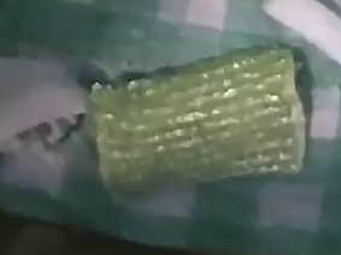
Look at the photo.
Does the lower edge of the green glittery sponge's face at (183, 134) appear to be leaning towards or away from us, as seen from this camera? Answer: Away
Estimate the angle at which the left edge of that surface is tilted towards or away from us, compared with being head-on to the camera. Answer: Towards by 1°
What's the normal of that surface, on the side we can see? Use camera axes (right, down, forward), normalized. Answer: (0.00, 0.25, -0.97)
